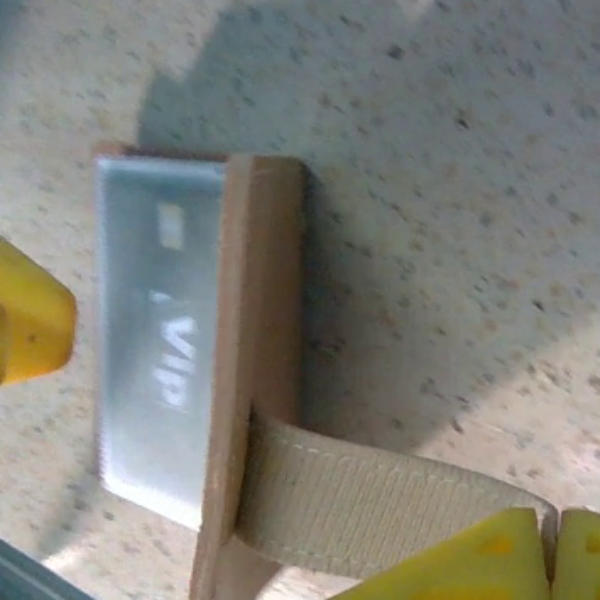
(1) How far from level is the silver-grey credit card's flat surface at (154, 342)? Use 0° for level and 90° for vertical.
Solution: 1°
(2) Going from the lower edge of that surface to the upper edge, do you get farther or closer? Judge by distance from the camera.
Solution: closer
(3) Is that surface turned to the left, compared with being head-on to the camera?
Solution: yep
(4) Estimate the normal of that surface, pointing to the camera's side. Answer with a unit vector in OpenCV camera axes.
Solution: [-0.69, 0.10, -0.72]
